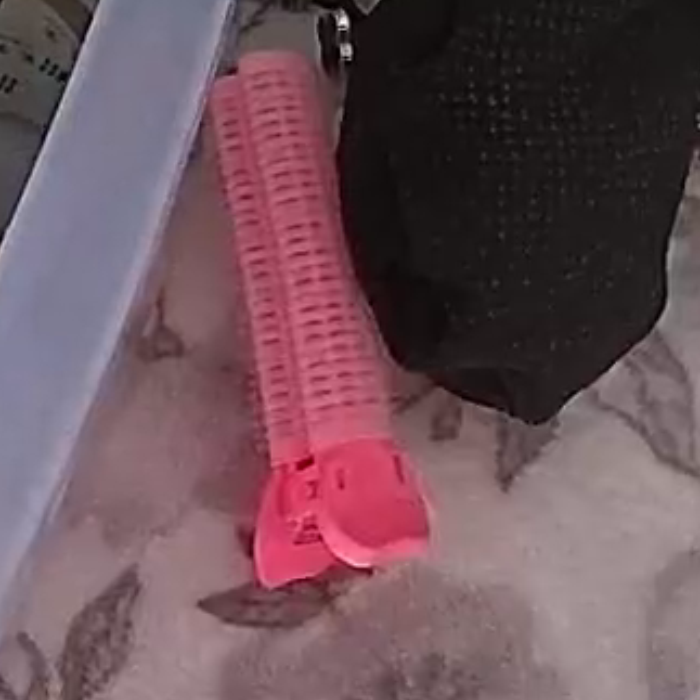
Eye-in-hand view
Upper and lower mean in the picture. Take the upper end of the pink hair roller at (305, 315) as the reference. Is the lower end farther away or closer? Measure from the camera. Closer
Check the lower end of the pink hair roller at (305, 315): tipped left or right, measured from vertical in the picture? Right
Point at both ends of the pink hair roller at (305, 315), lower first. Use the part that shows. (342, 579) and (248, 53)
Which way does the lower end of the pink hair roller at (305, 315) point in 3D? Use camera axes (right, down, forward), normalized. (0.21, 0.96, -0.17)
